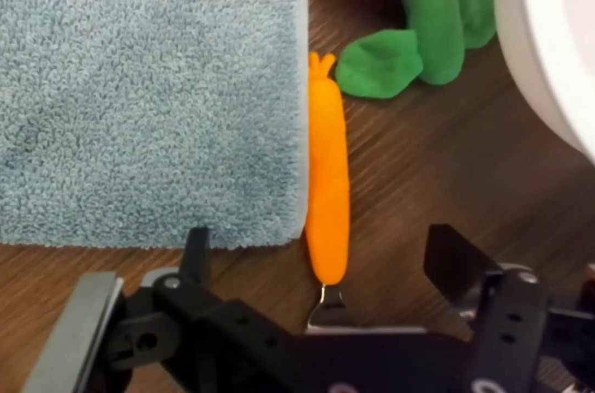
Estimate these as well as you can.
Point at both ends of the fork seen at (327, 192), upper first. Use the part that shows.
(324, 50) and (330, 332)
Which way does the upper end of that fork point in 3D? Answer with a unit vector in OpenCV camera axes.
x=-0.03, y=-0.99, z=-0.16
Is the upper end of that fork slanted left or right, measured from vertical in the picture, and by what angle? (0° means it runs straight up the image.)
1 degree left
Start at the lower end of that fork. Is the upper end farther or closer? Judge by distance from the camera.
closer
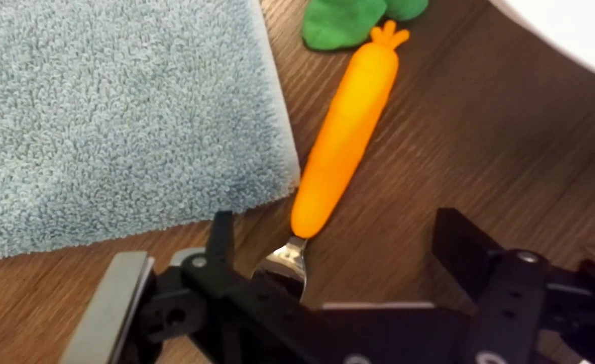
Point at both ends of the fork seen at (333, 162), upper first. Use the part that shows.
(394, 21) and (277, 290)
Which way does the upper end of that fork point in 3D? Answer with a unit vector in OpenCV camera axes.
x=0.38, y=-0.91, z=-0.18
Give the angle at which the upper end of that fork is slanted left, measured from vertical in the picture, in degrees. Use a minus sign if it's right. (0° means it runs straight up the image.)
-23
